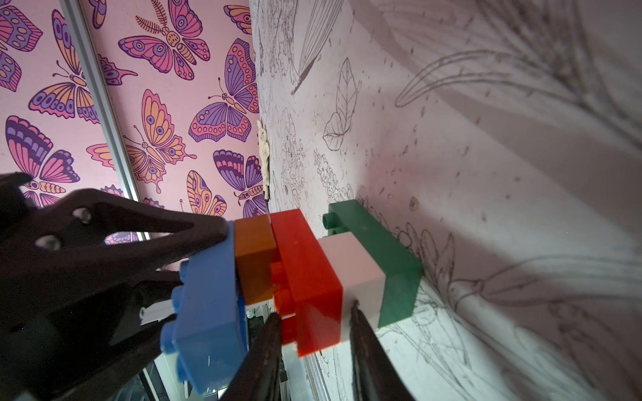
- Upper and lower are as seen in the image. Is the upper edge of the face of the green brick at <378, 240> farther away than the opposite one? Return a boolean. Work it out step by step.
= Normal (right, down, forward): (-0.03, -0.88, -0.48)
Result: True
